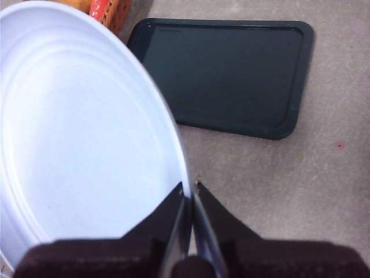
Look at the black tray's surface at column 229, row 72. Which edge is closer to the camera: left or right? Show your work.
Normal (right, down, forward): (-0.31, -0.33, -0.89)
Result: right
